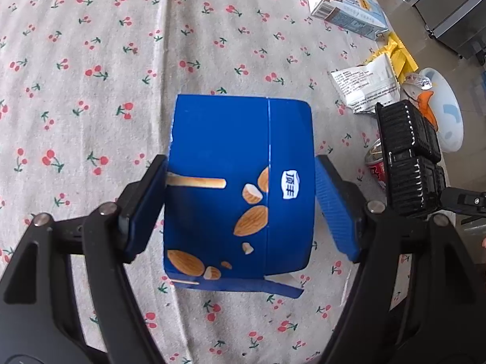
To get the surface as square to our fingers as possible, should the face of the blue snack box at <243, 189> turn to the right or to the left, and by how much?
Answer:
Turn it to the left by 2 degrees
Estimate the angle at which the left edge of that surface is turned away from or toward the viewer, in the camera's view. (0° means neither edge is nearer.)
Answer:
Toward the viewer by 3 degrees
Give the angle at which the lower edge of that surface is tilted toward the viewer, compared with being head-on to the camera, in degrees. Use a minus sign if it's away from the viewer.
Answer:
3
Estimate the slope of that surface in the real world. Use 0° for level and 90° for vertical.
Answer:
18 degrees
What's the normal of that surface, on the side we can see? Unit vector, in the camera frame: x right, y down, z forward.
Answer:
[0.05, -0.08, -1.00]
